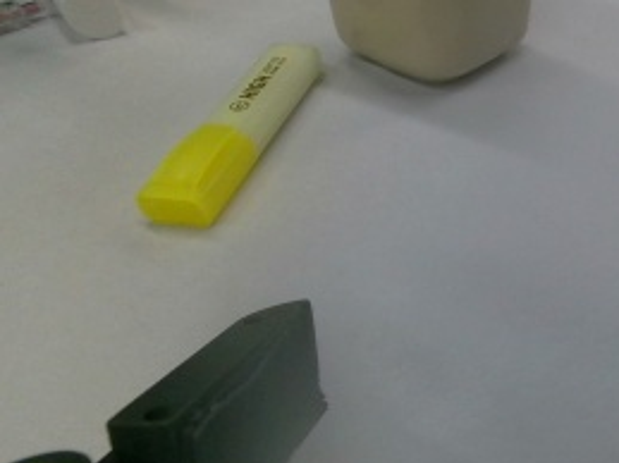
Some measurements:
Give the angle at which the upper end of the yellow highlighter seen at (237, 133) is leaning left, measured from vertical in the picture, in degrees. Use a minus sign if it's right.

-40

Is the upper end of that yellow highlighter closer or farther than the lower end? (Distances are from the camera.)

farther

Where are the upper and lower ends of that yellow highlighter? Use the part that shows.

(311, 45) and (162, 225)

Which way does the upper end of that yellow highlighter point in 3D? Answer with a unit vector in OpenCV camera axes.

(0.34, -0.67, 0.66)

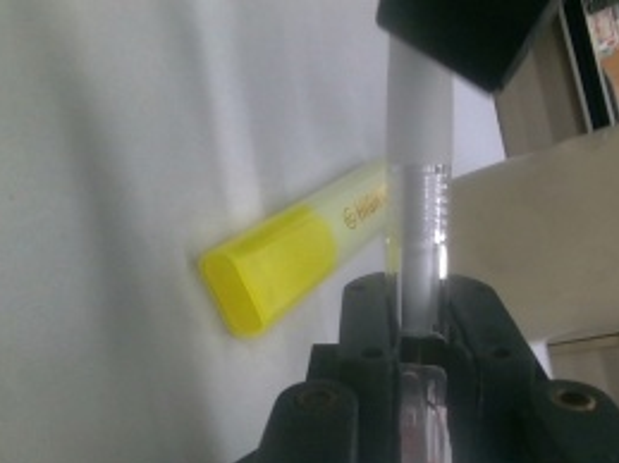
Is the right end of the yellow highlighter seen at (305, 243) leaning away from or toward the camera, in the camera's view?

away

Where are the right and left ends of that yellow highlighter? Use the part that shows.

(393, 177) and (215, 311)

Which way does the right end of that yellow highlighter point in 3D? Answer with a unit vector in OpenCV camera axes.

(0.47, -0.34, 0.82)

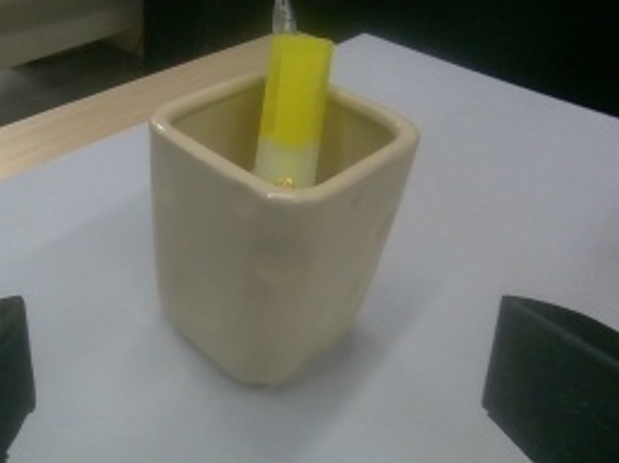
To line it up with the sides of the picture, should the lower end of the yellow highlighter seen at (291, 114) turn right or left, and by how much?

turn it 7 degrees right

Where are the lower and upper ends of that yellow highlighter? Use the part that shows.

(282, 187) and (302, 34)

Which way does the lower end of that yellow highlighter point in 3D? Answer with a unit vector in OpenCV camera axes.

(-0.13, 0.99, 0.10)

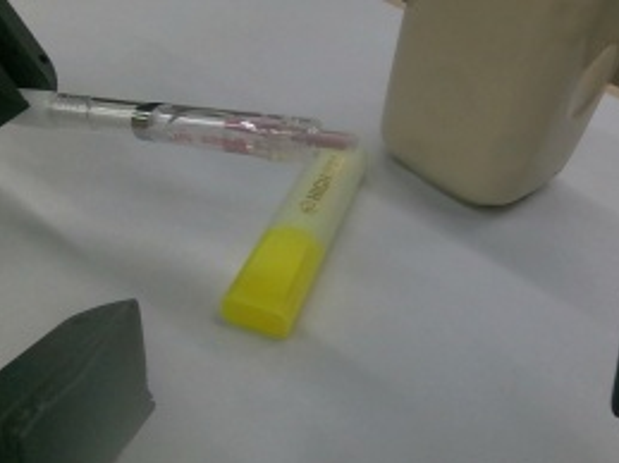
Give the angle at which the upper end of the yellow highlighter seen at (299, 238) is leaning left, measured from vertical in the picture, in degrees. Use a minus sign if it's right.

-29

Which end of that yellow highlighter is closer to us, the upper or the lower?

lower

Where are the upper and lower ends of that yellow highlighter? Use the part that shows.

(350, 143) and (248, 331)

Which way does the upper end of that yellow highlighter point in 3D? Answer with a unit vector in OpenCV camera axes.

(0.30, -0.56, 0.78)

